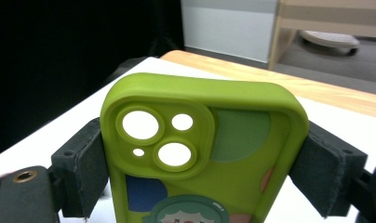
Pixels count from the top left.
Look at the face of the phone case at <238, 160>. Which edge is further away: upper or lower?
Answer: The lower edge
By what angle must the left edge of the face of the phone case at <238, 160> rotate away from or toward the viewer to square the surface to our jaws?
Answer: Turn it 1 deg toward the viewer
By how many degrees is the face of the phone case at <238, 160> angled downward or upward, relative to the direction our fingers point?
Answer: 9 deg downward
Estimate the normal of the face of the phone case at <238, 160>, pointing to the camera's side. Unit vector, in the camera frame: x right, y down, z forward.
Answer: (0.03, 0.46, -0.89)
